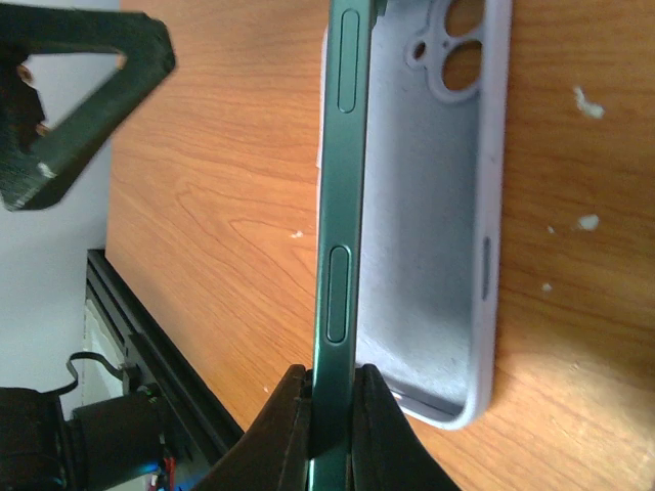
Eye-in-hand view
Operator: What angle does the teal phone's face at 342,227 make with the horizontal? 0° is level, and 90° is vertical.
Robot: 45 degrees
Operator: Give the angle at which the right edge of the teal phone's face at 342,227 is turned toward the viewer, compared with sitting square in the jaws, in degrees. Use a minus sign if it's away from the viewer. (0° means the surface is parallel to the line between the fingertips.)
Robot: 2
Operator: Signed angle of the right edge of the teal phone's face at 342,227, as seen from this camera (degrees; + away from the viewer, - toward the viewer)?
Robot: -1
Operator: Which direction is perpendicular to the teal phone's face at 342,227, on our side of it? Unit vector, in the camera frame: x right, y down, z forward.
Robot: (-0.05, 0.08, -1.00)
